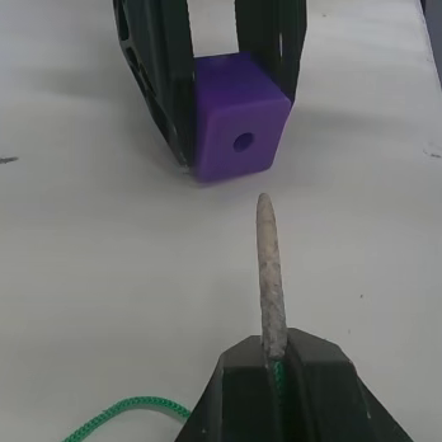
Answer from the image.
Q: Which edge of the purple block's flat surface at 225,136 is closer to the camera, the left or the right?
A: The left edge.
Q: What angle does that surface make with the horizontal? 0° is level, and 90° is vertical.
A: 89°.
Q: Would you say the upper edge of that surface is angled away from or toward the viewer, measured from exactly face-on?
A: Toward the viewer.
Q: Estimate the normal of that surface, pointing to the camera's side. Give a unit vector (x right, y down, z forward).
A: x=0.39, y=0.73, z=-0.57
